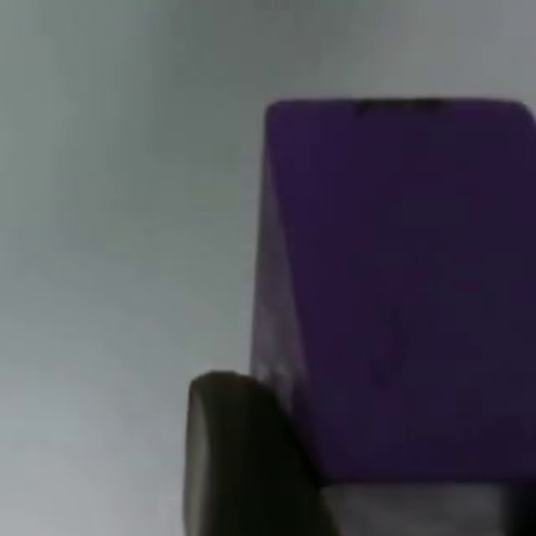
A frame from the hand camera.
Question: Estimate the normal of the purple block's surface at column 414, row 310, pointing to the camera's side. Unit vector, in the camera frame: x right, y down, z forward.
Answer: [0.13, -0.52, -0.85]

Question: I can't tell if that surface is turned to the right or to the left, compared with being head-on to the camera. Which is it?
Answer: right

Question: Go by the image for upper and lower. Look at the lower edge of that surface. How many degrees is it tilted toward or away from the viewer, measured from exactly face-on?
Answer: toward by 30°

